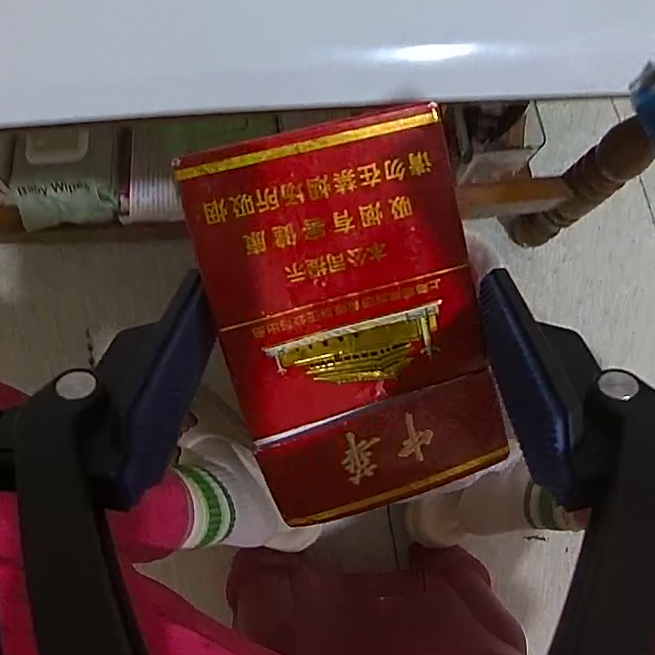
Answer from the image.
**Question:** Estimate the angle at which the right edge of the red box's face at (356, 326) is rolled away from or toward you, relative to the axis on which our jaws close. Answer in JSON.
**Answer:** {"direction": "away", "degrees": 7}

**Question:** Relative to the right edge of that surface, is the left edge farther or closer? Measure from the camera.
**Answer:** Closer

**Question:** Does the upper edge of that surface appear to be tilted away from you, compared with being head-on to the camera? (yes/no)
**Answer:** No

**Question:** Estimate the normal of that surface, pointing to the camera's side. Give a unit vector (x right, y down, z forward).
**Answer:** [0.10, 0.25, -0.96]

